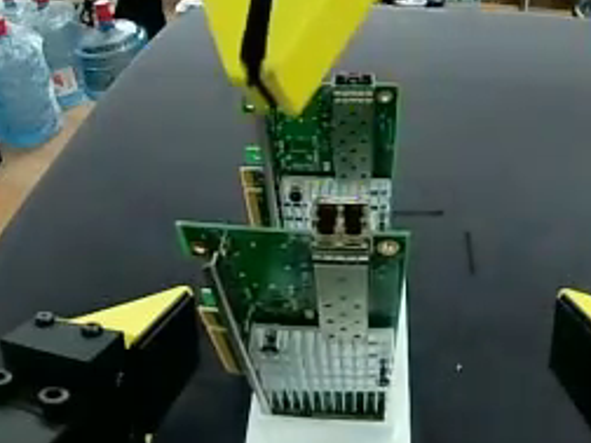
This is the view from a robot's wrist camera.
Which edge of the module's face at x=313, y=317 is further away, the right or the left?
Left.

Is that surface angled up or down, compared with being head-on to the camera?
Down.

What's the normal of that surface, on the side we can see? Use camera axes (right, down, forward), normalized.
(-0.14, 0.71, -0.69)

